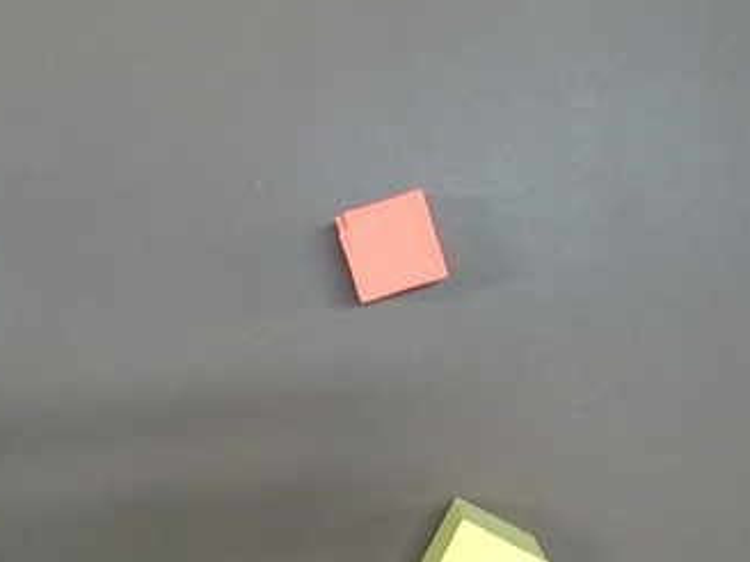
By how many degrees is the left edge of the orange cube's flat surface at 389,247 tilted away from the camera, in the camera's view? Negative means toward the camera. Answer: 0
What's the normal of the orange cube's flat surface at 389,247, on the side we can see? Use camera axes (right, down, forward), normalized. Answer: (-0.02, 0.02, -1.00)
